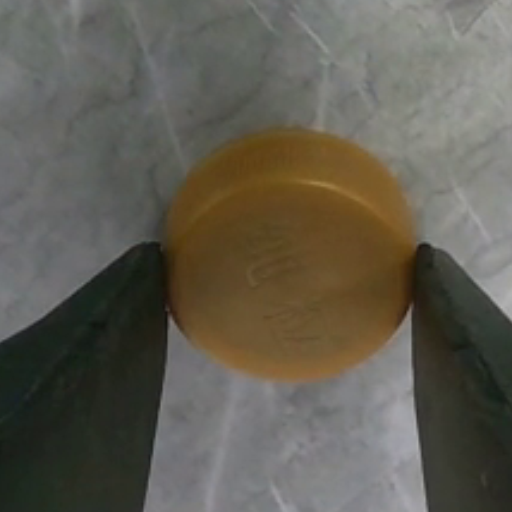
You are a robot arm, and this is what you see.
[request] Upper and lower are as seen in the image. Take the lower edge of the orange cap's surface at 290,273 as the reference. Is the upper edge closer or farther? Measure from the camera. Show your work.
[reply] Normal (right, down, forward): (-0.04, 0.57, -0.82)
Result: closer
